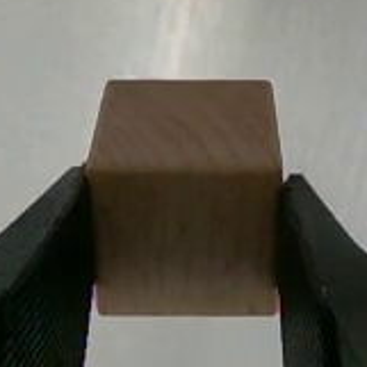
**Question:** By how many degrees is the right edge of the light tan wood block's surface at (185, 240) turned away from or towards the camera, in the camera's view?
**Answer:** towards the camera by 3°

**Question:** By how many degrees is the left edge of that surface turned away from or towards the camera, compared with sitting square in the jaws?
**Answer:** 0°

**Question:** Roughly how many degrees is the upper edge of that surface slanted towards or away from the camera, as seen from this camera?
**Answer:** towards the camera by 35°

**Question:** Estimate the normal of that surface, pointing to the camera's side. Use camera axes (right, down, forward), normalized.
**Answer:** [-0.05, 0.52, -0.85]

